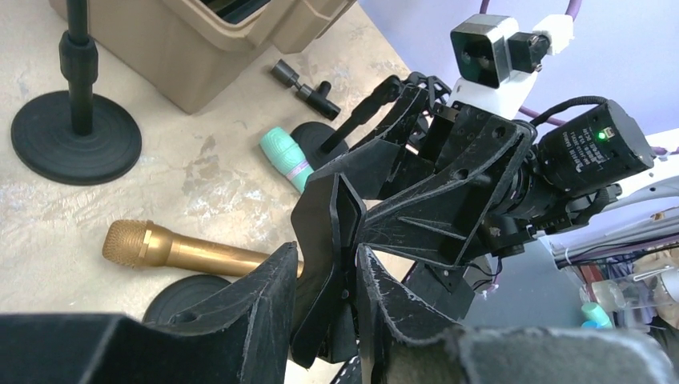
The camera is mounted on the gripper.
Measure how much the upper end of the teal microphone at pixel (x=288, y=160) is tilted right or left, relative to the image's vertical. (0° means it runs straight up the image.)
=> 38 deg left
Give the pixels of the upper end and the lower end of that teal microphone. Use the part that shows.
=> (x=267, y=132) and (x=309, y=186)
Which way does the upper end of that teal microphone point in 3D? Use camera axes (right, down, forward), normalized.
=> x=-0.60, y=-0.78, z=-0.19
